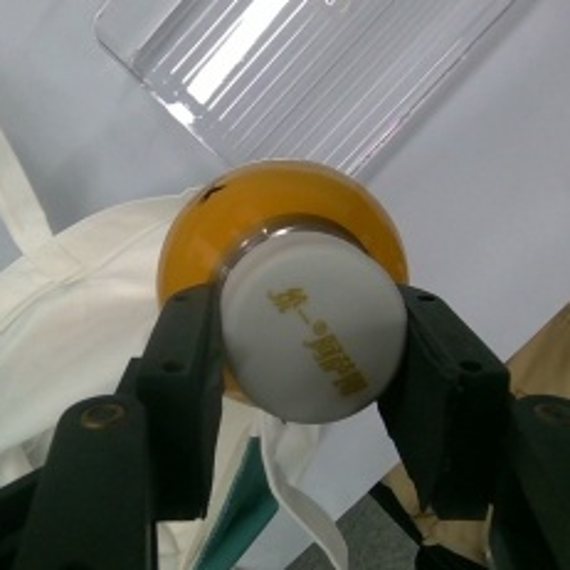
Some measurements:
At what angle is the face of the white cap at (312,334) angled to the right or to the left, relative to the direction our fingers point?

0°

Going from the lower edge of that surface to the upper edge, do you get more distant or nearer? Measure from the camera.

nearer

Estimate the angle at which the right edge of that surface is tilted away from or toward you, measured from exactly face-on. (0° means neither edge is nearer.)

7° away from me

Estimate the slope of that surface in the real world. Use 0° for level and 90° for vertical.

0°

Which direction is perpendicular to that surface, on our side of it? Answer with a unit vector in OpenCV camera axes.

(0.07, 0.17, -0.98)

